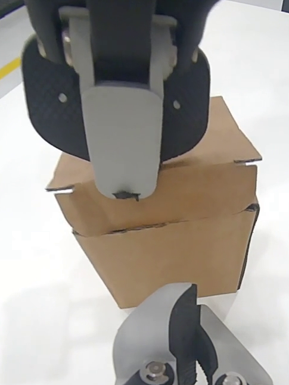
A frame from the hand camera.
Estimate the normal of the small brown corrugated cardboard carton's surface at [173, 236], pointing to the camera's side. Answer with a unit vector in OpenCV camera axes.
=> [0.02, 0.52, -0.86]
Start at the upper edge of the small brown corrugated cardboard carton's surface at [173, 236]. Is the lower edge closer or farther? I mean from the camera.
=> Farther.
